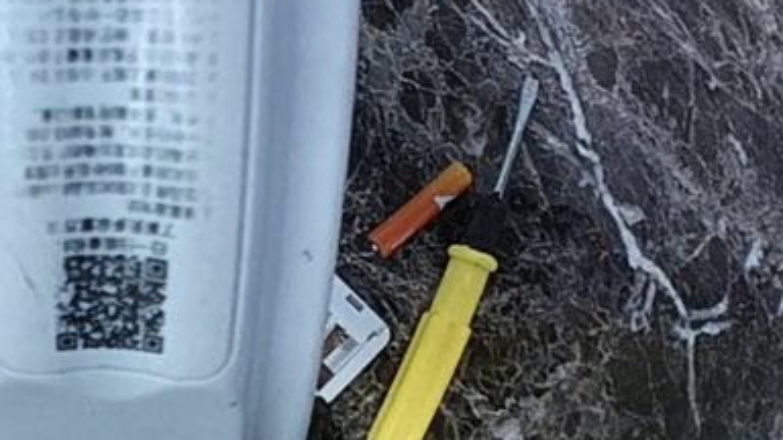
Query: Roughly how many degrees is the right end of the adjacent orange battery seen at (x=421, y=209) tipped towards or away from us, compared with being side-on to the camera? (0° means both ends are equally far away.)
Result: away from us by 13 degrees
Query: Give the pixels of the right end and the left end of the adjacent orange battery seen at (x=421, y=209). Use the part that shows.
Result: (x=466, y=169) and (x=376, y=248)
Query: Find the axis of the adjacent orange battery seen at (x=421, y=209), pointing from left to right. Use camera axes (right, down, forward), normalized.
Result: (0.75, -0.63, 0.19)
